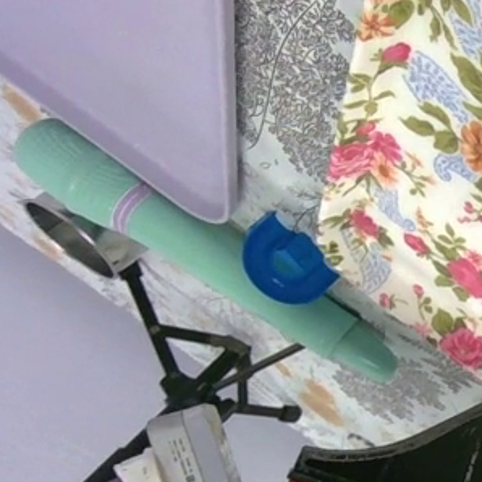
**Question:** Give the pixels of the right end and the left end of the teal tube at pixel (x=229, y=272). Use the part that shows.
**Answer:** (x=392, y=376) and (x=17, y=138)

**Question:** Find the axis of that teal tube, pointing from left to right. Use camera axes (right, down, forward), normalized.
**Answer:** x=0.78, y=0.55, z=-0.30

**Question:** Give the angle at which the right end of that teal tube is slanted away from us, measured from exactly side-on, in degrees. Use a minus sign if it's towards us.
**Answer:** -18

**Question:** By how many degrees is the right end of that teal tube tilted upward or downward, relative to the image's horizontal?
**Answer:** 32 degrees downward

